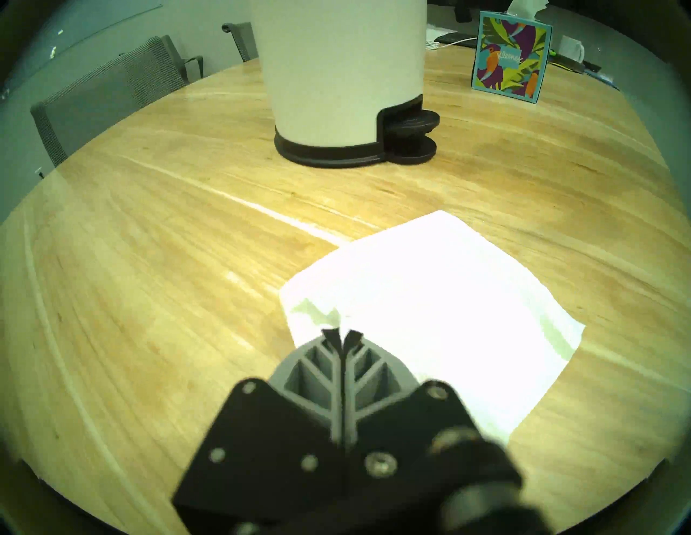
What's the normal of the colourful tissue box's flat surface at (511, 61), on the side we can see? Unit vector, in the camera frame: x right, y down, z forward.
[-0.57, 0.67, -0.48]
